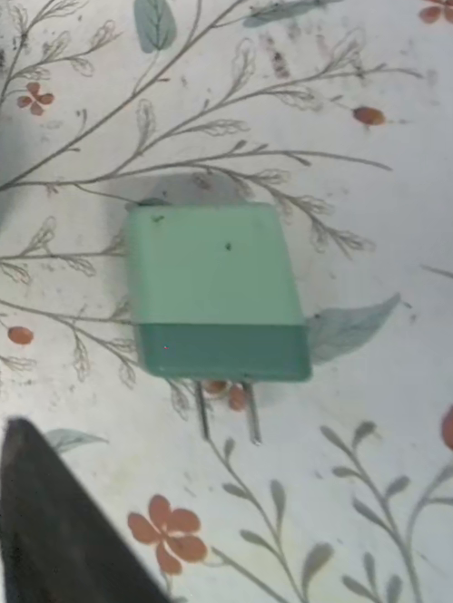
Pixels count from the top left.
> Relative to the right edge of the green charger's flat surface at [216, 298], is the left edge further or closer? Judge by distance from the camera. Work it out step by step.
Normal (right, down, forward): (0.19, -0.06, -0.98)
Result: Closer
